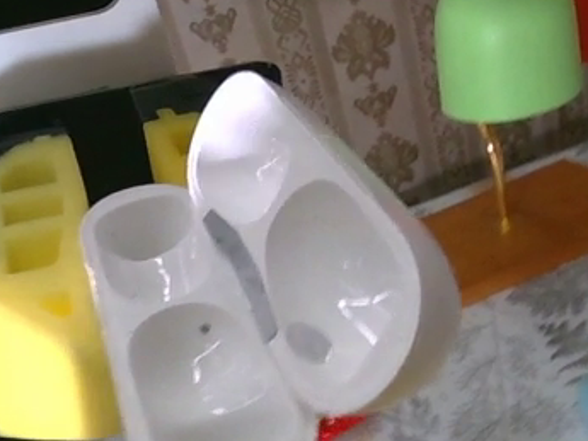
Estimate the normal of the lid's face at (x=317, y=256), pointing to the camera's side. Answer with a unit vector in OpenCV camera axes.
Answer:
x=-0.69, y=-0.26, z=-0.67
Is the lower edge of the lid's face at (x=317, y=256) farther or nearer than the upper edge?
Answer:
Nearer.
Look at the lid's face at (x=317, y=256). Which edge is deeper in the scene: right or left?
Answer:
Left.
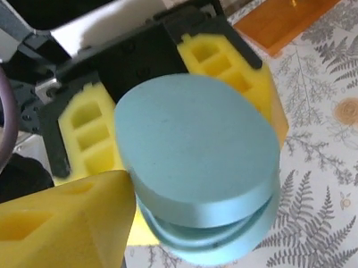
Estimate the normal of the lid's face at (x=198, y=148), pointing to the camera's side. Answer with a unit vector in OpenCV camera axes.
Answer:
x=-0.20, y=-0.59, z=-0.78
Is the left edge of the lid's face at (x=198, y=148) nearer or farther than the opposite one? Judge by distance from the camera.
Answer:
Farther.
